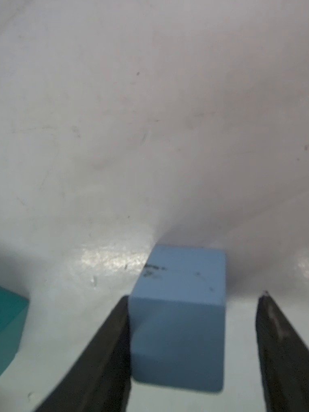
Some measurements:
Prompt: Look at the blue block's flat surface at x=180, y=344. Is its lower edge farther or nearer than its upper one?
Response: farther

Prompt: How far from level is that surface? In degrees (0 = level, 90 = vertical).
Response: 5°

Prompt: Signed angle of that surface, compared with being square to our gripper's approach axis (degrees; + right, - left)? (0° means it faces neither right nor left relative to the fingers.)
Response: -4

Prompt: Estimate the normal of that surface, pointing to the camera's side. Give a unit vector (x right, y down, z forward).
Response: (-0.20, 0.27, -0.94)

